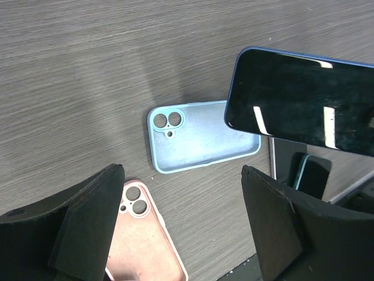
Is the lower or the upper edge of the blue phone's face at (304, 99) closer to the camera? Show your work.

Normal (right, down, forward): [-0.21, 0.45, -0.87]
Result: the upper edge

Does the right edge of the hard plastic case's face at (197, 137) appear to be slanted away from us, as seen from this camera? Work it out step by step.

Normal (right, down, forward): [0.42, 0.03, -0.91]
Result: yes

